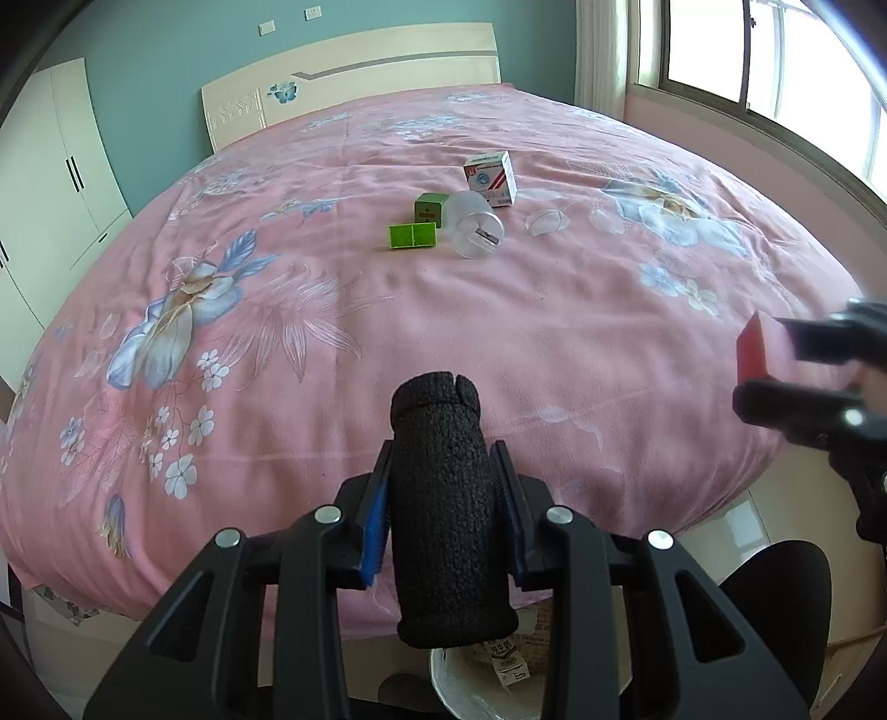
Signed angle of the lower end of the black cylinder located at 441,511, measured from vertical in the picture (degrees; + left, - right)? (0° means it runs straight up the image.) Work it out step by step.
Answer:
Ends: lower 454,646; upper 430,372
Result: -5
